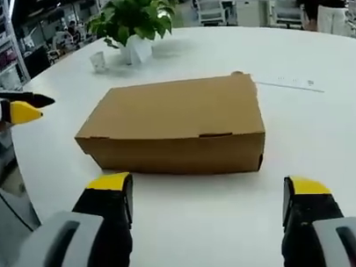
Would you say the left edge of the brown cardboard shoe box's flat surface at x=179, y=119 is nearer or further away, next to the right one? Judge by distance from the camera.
further away
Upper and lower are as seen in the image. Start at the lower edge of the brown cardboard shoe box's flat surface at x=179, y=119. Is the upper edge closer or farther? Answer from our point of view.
farther
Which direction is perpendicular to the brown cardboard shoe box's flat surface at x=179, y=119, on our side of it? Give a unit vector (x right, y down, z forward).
(-0.24, -0.71, -0.67)
